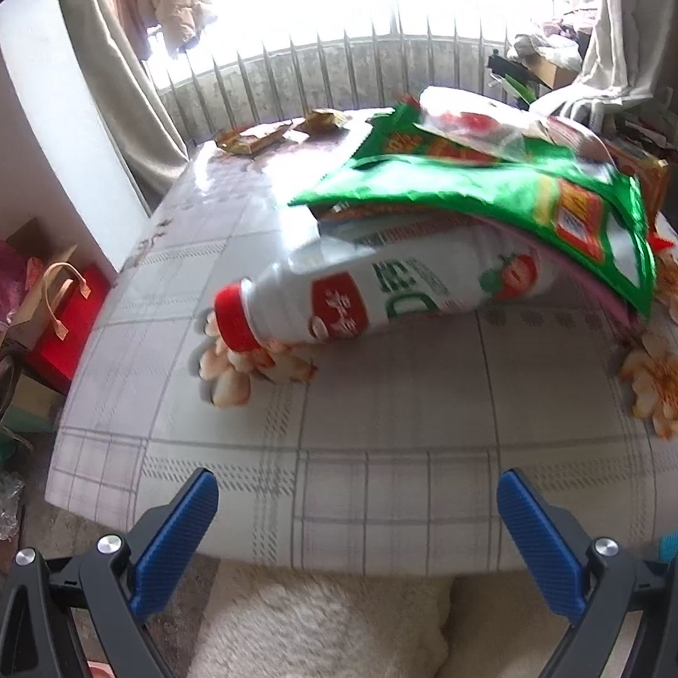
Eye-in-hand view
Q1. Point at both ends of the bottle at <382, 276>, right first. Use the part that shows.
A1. <550, 245> and <216, 322>

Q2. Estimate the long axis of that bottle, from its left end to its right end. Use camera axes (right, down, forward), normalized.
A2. [0.96, -0.24, -0.12]

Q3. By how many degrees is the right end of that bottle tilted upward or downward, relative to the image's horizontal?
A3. 13° upward.

